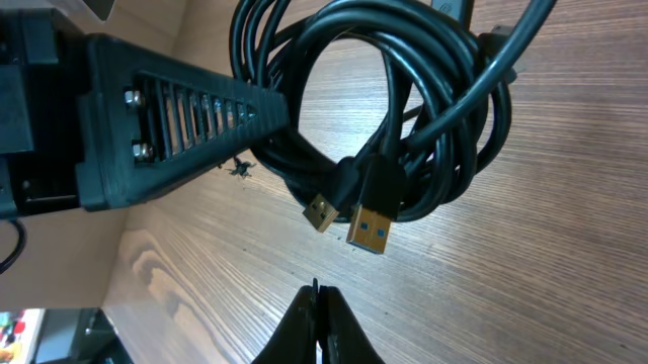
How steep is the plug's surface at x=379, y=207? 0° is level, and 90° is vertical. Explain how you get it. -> Normal (right, down, forward): [0.33, -0.08, -0.94]
Up: [-0.63, -0.18, -0.75]
Result: 59°
